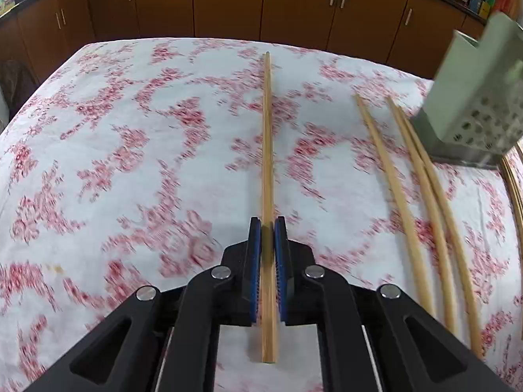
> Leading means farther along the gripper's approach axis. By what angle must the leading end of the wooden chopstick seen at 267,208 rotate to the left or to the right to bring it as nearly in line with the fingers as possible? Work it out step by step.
Ends: upper 267,52; lower 268,362
Axis, lower to upper (right, down, forward): [0.01, -0.86, 0.51]
Fingers: [0.01, -0.39, 0.92]
Result: 0°
